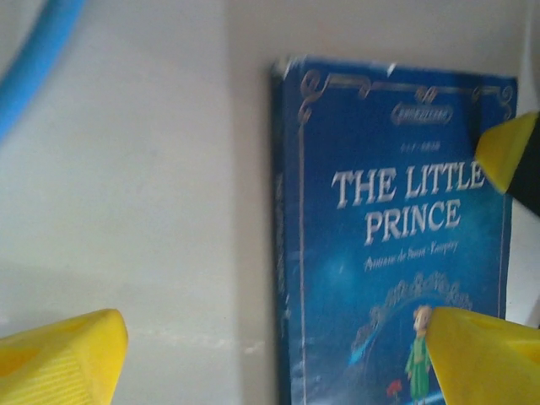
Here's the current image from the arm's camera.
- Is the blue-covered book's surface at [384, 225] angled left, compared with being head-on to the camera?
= No
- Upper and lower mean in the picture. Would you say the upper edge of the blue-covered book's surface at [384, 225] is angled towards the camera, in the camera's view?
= Yes
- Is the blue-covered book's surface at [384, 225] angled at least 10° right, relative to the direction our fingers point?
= Yes
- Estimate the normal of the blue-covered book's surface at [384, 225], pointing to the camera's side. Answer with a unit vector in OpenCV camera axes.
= x=0.41, y=0.15, z=-0.90
